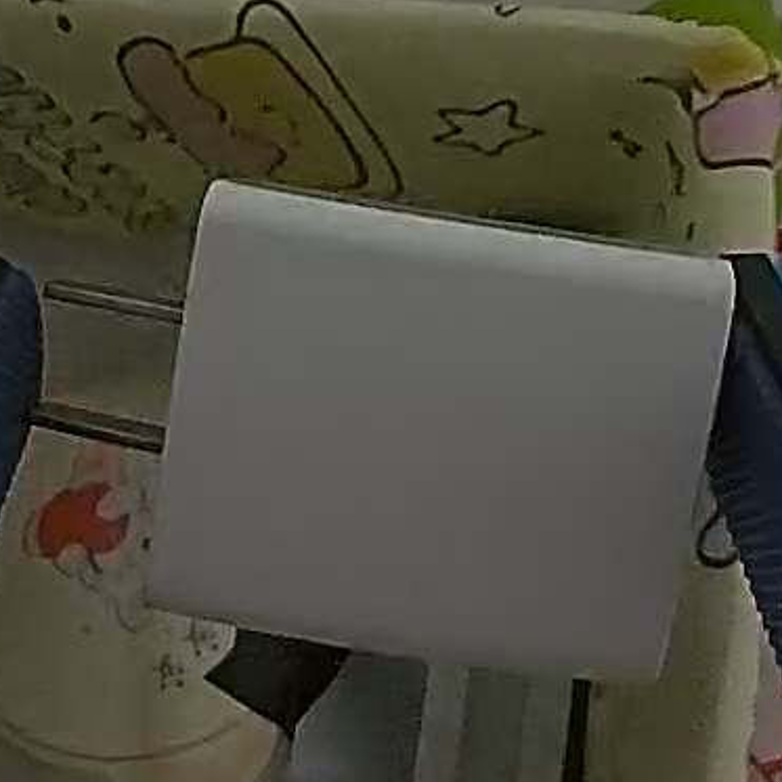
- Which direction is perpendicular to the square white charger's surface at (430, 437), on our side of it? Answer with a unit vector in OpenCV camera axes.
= x=-0.05, y=0.10, z=-0.99
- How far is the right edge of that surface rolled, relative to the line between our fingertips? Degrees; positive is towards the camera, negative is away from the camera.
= 4
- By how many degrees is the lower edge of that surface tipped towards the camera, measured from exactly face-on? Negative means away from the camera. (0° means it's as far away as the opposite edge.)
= -8
